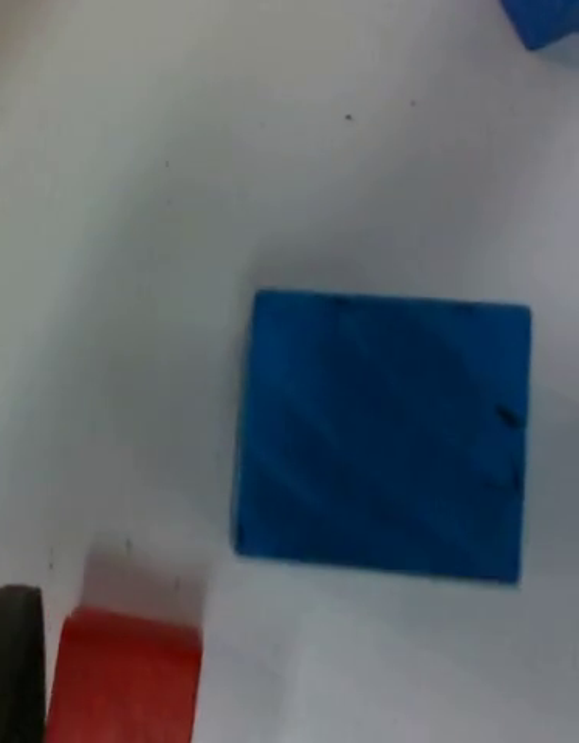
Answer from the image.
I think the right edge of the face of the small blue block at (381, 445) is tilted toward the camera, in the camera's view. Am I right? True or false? false
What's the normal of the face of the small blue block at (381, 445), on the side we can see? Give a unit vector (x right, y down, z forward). [0.11, -0.17, -0.98]
